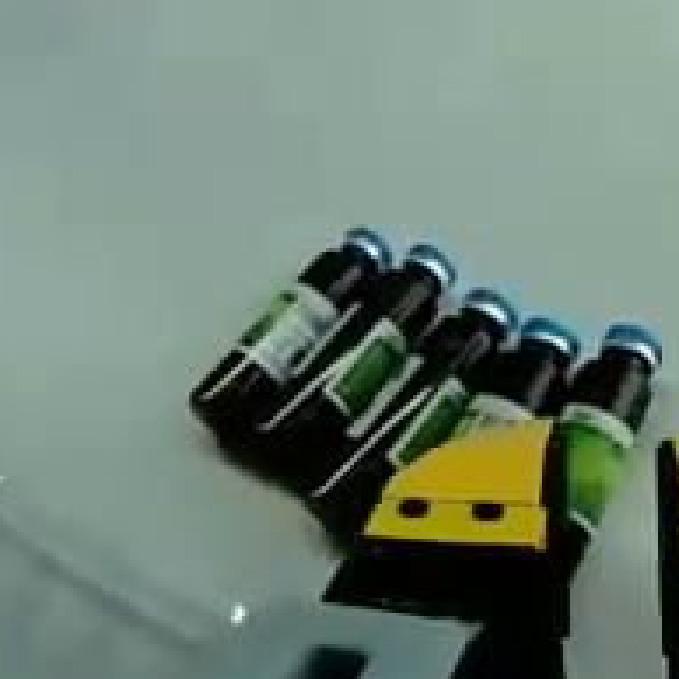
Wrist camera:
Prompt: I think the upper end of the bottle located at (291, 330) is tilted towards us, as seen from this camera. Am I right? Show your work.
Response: Ends: upper (377, 234); lower (207, 426)
Axis, lower to upper (right, down, forward): [0.61, -0.71, 0.36]
Result: no

